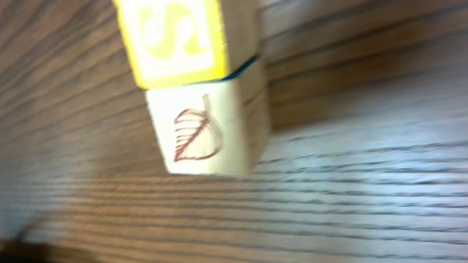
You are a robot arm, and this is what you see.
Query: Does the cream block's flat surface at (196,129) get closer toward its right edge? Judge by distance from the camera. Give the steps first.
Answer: Normal (right, down, forward): x=-0.29, y=0.38, z=-0.88
Result: Yes
